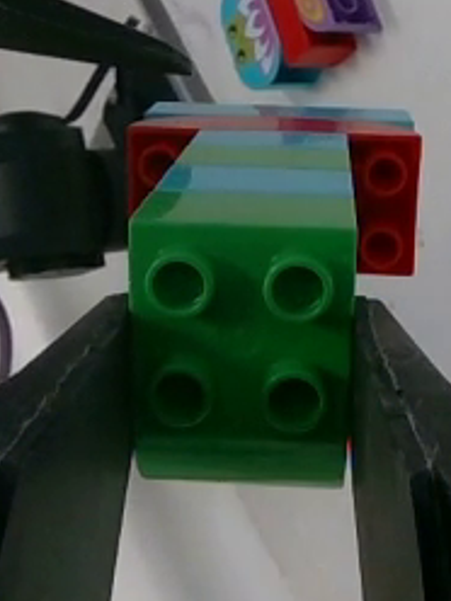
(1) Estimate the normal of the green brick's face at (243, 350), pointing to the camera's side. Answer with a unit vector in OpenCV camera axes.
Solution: [-0.09, 0.25, -0.96]
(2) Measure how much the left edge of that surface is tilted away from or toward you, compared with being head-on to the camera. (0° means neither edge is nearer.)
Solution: 4 deg away from me
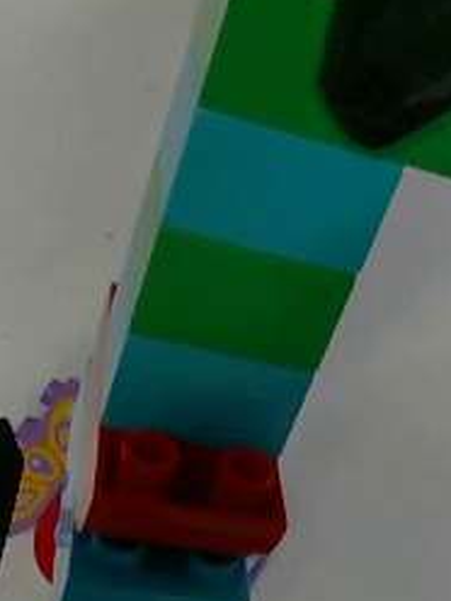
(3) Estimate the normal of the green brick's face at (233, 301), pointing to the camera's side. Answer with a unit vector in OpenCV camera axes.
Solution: [0.03, 0.54, -0.84]
